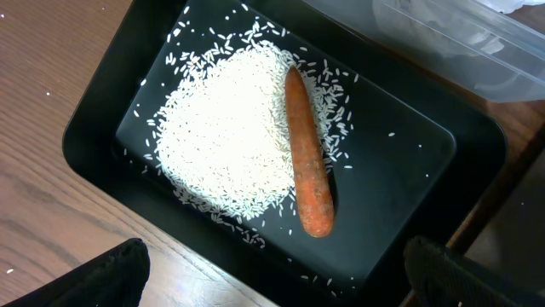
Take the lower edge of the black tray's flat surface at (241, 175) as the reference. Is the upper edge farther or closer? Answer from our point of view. Closer.
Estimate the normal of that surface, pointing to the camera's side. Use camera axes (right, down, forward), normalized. [-0.09, 0.08, -0.99]
